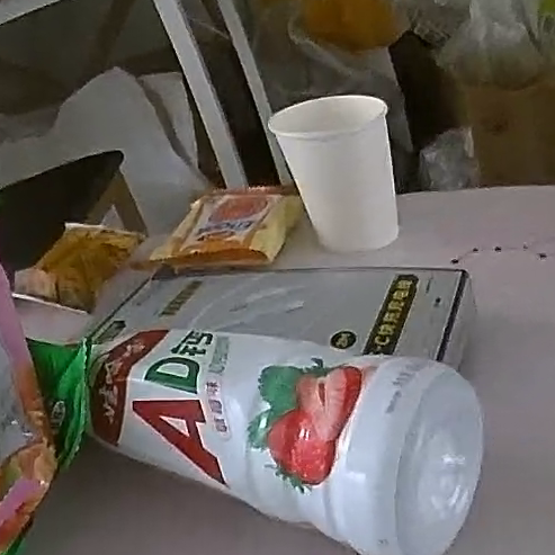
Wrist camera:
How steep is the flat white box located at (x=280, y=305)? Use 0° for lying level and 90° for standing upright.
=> 2 degrees
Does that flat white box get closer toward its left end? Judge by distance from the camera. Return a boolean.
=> false
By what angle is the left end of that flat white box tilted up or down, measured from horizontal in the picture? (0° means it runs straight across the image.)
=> 3 degrees up
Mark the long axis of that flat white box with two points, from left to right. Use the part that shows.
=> (x=85, y=303) and (x=473, y=321)
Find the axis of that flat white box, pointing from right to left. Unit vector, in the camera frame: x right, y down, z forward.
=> (-0.86, 0.01, 0.51)
